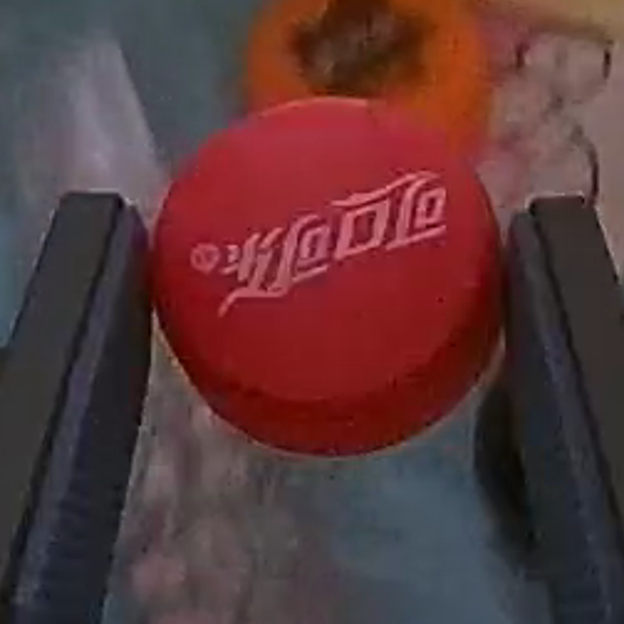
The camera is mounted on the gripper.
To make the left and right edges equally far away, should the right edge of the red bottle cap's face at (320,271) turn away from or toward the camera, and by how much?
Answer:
turn it 5° away from the camera
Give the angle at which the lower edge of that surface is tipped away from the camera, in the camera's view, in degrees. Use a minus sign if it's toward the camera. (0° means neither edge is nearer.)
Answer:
-22
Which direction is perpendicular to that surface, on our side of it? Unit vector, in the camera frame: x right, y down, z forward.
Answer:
x=-0.09, y=-0.34, z=-0.94
